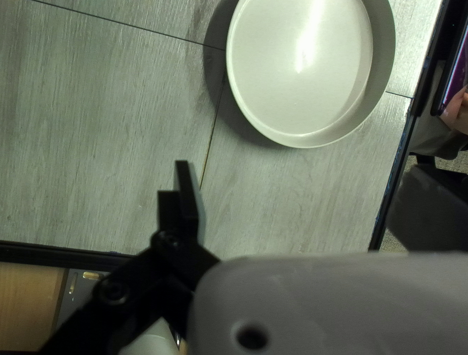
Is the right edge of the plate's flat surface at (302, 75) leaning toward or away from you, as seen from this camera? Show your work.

Normal (right, down, forward): (0.42, 0.19, -0.89)
Result: away

